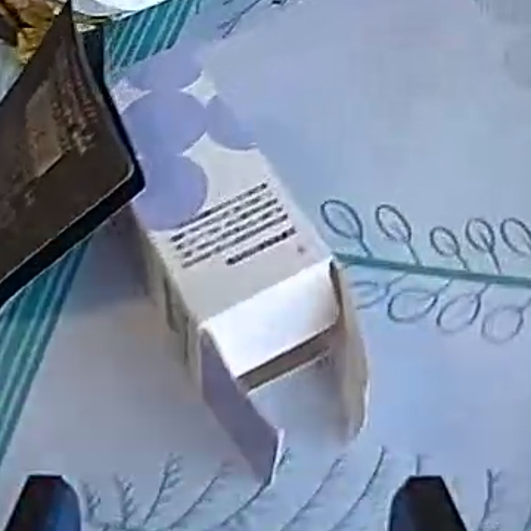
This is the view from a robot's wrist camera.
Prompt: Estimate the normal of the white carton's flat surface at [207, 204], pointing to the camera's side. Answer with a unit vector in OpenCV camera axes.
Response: [-0.08, -0.53, -0.85]

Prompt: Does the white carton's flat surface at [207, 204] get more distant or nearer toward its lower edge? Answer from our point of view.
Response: Nearer

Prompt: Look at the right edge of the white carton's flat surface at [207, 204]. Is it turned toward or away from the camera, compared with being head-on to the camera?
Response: Toward

